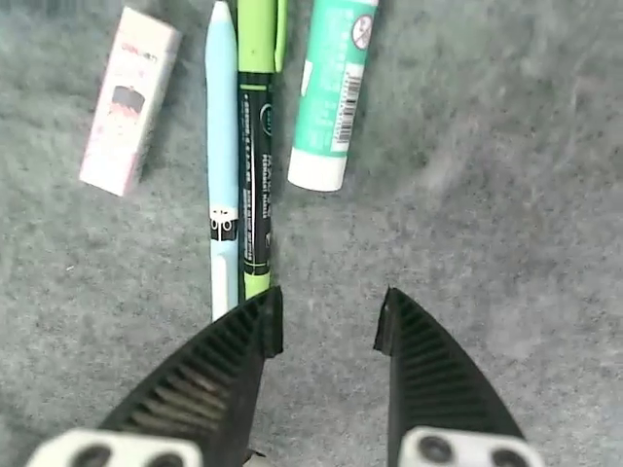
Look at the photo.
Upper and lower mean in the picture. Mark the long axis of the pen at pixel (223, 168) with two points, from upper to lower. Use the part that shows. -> (220, 1) and (225, 319)
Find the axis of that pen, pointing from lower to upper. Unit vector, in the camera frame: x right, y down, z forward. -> (0.05, -0.94, -0.35)
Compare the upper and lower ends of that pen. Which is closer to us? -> Upper.
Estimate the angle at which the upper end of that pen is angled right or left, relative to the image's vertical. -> Left by 1 deg.
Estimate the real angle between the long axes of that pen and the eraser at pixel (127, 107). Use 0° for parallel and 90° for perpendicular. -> 20 deg.
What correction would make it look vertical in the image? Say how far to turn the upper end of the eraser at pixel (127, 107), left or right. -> Turn it left by 16 deg.
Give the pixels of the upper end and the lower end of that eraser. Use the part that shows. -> (153, 18) and (103, 192)
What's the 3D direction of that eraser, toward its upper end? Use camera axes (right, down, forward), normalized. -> (0.37, -0.90, -0.24)
